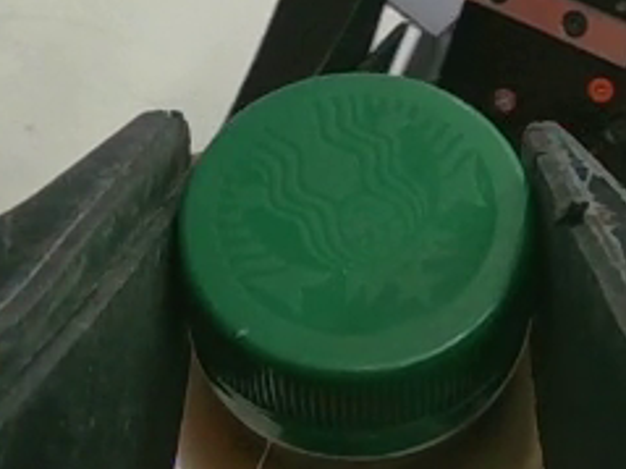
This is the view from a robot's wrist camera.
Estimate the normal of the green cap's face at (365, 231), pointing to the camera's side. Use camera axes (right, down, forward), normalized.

x=-0.10, y=-0.50, z=-0.86

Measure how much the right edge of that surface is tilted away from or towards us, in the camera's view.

towards by 4 degrees

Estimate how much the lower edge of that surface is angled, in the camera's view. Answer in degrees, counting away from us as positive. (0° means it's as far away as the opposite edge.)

-30

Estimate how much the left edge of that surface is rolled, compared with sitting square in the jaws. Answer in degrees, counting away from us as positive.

2

